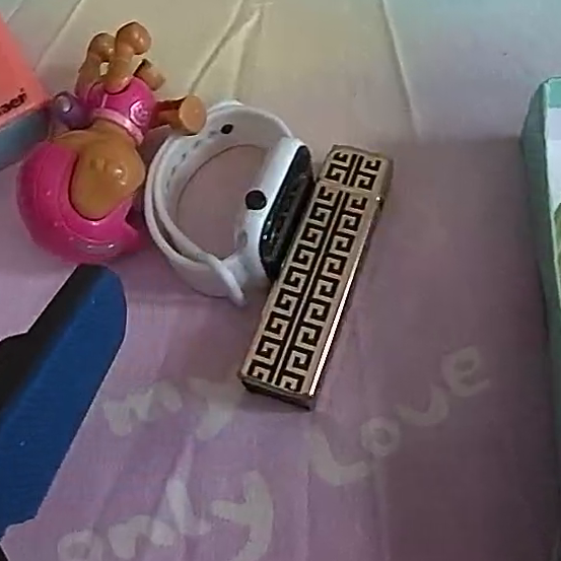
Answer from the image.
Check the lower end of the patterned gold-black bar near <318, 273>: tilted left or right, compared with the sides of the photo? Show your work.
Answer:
Ends: lower <272, 398>; upper <364, 148>
Result: left
